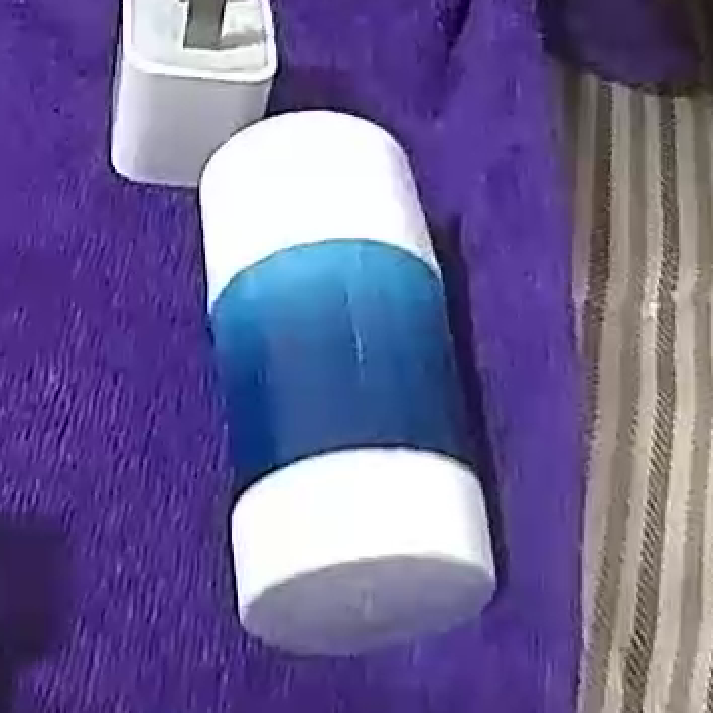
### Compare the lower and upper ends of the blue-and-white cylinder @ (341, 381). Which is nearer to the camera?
Lower.

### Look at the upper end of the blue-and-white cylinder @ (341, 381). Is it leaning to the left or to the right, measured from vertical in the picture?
Left.

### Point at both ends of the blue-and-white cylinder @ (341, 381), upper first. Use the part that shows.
(293, 112) and (376, 652)

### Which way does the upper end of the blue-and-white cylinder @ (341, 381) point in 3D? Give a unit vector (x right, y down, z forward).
x=-0.14, y=-0.84, z=0.52

